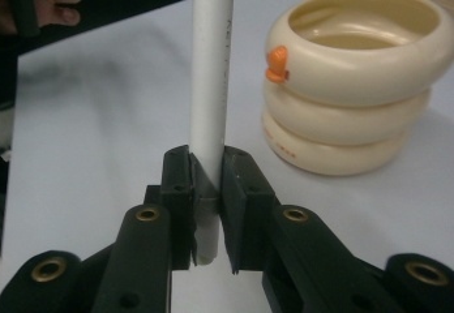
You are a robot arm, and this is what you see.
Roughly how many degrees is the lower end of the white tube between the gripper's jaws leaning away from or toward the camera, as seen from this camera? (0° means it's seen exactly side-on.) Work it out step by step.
Ends: lower (207, 263); upper (210, 0)
Axis, upper to lower (right, down, forward): [-0.03, 0.93, 0.37]
Result: away by 21°
